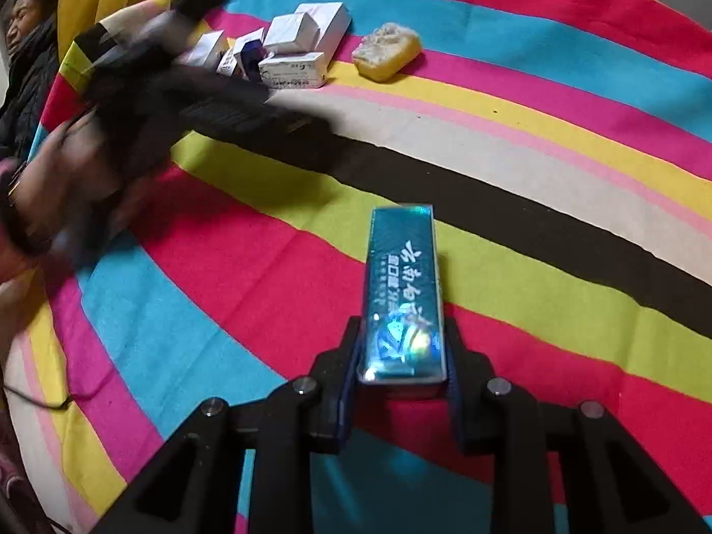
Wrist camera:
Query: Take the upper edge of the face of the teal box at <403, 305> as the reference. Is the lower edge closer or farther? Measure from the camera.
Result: closer
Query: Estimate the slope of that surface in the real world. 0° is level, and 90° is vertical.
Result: 3 degrees
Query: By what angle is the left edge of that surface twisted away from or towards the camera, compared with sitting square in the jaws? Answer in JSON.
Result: {"direction": "away", "degrees": 2}
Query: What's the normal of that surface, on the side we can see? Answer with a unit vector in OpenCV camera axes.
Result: (-0.15, -0.52, -0.84)
